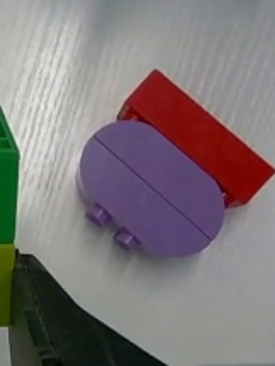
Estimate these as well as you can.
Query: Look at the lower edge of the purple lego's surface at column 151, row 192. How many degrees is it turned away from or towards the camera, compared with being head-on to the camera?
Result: Towards by 5 degrees.
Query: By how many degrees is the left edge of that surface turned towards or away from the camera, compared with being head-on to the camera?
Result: Towards by 9 degrees.
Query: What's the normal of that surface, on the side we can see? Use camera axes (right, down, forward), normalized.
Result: [0.14, -0.11, -0.98]
